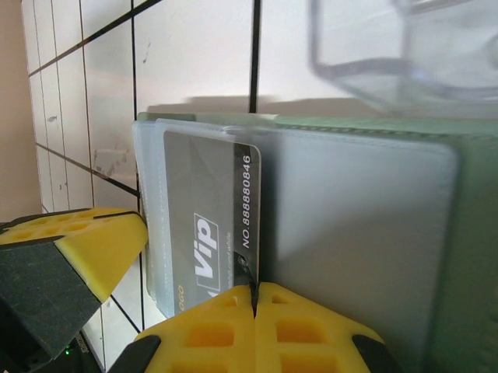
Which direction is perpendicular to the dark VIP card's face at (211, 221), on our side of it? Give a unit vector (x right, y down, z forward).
x=-0.76, y=0.16, z=-0.63
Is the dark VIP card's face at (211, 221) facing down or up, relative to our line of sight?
down
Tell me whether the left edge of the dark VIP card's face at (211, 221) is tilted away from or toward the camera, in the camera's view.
away from the camera
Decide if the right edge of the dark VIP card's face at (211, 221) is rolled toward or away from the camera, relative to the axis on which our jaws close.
toward the camera
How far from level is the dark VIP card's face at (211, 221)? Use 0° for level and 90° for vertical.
3 degrees
